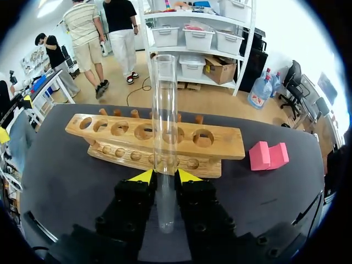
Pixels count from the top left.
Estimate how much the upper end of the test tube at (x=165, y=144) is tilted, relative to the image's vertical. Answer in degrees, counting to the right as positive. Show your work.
Ends: upper (x=165, y=54); lower (x=166, y=232)
Result: 0
